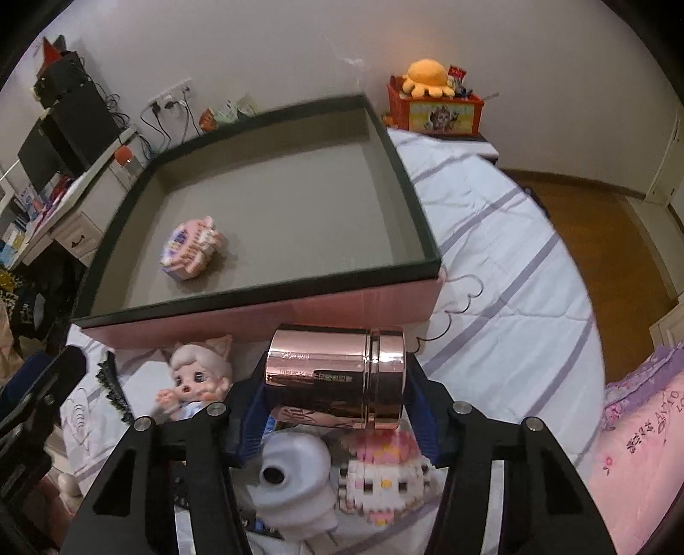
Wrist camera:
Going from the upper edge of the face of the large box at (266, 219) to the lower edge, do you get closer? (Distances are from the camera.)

Yes.

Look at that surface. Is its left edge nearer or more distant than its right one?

More distant.

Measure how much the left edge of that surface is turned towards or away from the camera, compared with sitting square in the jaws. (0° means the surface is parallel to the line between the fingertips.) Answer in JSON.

{"direction": "away", "degrees": 9}

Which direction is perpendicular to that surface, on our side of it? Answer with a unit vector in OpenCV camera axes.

[-0.13, -0.52, -0.84]

